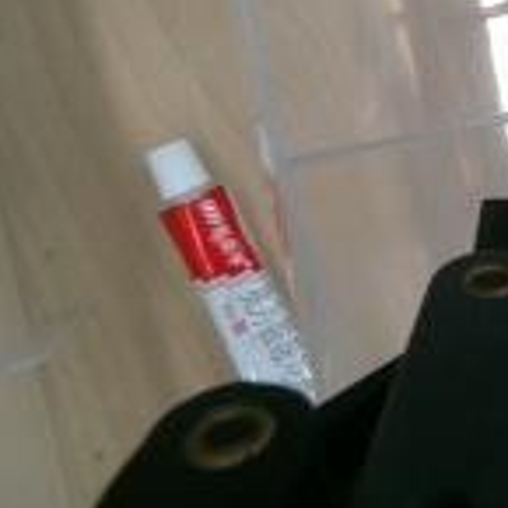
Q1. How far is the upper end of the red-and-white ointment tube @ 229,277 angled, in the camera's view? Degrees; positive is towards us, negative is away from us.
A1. 8

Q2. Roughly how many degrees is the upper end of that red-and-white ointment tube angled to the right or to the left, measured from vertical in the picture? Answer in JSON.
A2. {"direction": "left", "degrees": 27}

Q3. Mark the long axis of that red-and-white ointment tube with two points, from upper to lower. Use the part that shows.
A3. 164,145 and 295,408

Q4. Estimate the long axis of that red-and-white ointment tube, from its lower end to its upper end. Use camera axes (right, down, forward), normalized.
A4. x=-0.44, y=-0.89, z=-0.12

